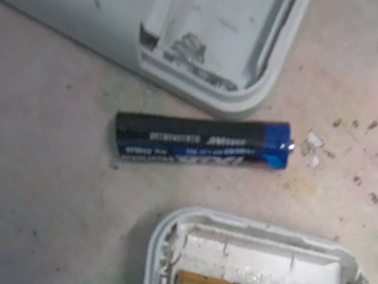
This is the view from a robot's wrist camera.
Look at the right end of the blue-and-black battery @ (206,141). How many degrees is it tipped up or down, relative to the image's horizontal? 3 degrees down
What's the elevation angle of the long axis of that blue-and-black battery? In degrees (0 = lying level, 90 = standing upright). 2 degrees
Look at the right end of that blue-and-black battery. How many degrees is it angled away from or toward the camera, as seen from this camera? 3 degrees toward the camera
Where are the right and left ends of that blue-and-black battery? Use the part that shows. (293,146) and (115,137)
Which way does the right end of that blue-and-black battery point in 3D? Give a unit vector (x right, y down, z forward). [1.00, 0.01, -0.09]
